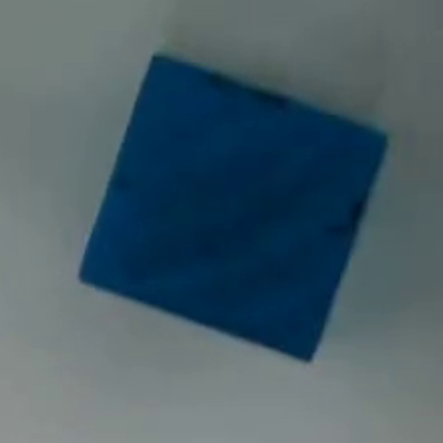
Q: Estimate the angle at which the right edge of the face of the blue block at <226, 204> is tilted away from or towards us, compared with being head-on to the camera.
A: towards by 1 degree
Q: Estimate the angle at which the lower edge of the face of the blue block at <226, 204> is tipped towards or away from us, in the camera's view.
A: towards by 4 degrees
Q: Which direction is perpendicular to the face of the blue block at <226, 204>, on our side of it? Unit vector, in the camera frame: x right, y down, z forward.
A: [-0.03, -0.05, -1.00]
